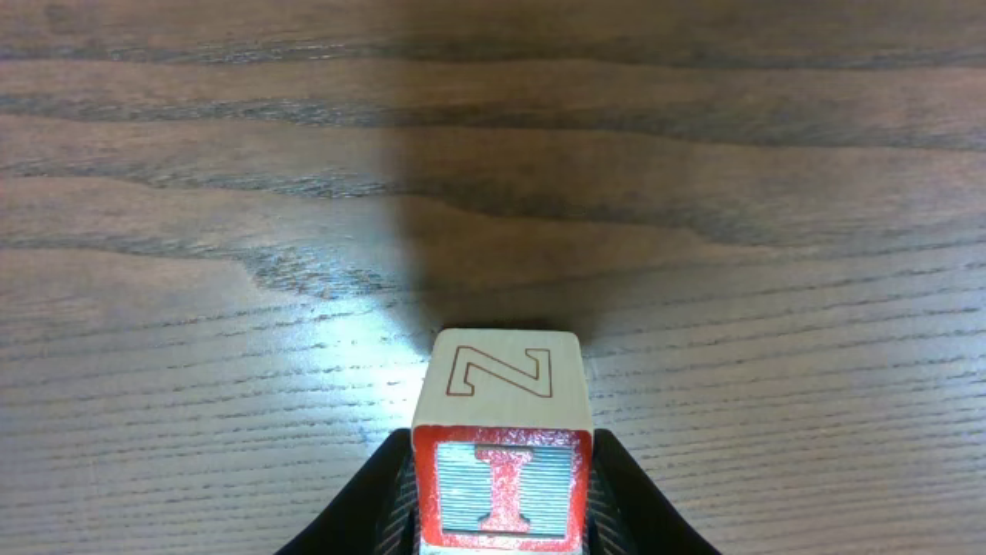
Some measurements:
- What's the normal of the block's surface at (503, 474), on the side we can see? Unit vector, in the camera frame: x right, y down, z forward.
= [-0.05, 0.30, -0.95]
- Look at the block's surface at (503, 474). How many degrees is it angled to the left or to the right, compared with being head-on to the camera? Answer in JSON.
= {"direction": "left", "degrees": 2}
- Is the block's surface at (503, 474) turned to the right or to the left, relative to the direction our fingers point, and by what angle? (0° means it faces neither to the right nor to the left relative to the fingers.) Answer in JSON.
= {"direction": "left", "degrees": 2}
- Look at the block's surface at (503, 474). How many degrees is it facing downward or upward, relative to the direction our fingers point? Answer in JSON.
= {"direction": "up", "degrees": 9}
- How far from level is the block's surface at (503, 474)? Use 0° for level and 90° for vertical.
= 6 deg
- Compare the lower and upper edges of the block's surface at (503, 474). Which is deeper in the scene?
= The lower edge
